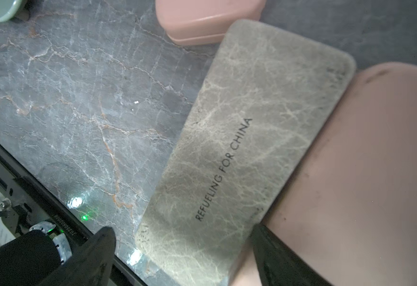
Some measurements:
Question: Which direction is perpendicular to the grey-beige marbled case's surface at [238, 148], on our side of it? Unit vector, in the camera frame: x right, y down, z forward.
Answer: [-0.16, 0.08, -0.98]

